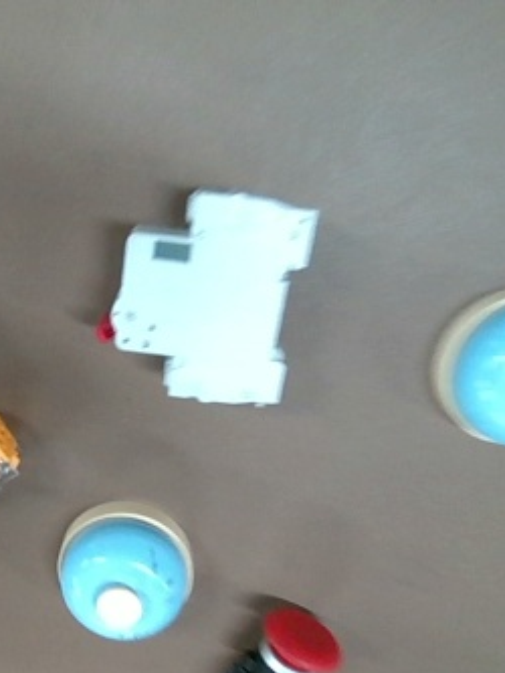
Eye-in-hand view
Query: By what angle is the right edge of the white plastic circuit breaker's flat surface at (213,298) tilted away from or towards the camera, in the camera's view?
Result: 2° away.
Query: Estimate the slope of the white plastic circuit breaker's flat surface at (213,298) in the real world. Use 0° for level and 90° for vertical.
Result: 1°.
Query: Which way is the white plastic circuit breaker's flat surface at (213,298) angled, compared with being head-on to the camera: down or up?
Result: Down.
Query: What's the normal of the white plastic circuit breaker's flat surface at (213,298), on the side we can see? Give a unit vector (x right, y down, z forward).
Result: x=0.08, y=0.23, z=-0.97
